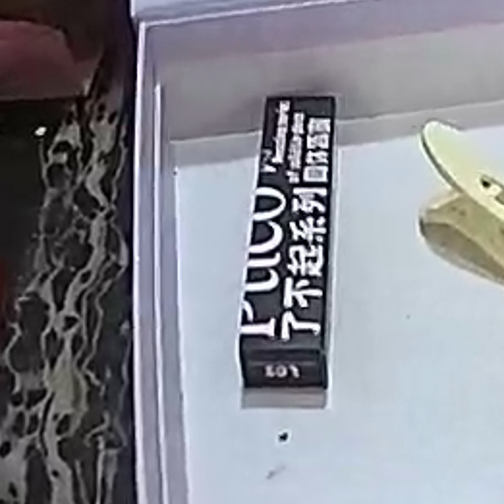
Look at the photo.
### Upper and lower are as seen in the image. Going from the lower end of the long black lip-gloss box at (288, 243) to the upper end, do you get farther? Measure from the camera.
Yes

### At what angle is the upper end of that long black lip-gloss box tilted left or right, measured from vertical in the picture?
Right by 4 degrees

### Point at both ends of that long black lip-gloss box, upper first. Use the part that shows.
(299, 93) and (279, 393)

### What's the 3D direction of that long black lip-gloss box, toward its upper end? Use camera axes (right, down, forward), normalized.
x=0.07, y=-0.74, z=0.67

